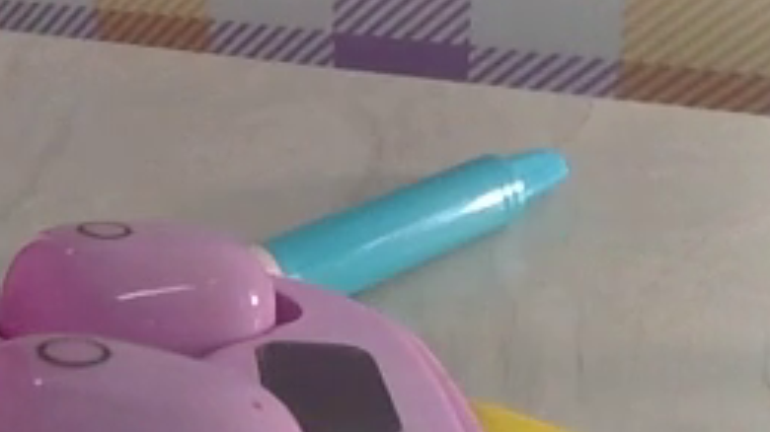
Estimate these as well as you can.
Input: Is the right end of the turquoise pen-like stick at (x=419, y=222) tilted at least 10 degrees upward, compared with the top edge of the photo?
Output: yes
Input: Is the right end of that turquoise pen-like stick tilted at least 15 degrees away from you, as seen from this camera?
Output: yes
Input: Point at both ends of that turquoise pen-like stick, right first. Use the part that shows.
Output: (x=565, y=161) and (x=278, y=280)
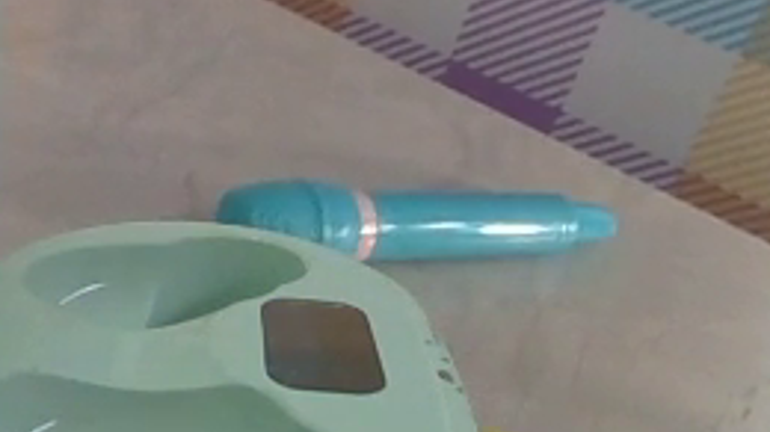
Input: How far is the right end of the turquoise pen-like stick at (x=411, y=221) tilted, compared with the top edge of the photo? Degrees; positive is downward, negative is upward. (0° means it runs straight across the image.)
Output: 4
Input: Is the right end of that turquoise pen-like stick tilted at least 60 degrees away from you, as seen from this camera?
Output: no
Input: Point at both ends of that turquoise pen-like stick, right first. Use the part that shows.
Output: (x=617, y=234) and (x=218, y=209)
